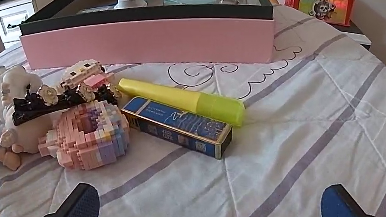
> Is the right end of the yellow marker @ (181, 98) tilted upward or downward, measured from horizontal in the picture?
Down
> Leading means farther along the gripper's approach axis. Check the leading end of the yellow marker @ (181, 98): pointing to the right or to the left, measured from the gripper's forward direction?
Left
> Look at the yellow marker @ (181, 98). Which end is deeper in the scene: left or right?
Left
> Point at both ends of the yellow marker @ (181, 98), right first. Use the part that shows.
(244, 114) and (118, 83)
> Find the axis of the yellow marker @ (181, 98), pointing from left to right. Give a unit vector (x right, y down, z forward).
x=0.89, y=0.23, z=-0.39
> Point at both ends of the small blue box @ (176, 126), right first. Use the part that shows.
(229, 145) and (123, 106)
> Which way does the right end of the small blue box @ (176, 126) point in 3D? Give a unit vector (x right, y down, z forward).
x=0.87, y=0.28, z=-0.41
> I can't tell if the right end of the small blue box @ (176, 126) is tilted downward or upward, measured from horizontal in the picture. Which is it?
Down
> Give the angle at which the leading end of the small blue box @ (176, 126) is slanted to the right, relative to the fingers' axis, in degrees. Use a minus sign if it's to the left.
-65
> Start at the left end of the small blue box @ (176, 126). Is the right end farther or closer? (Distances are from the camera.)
Closer
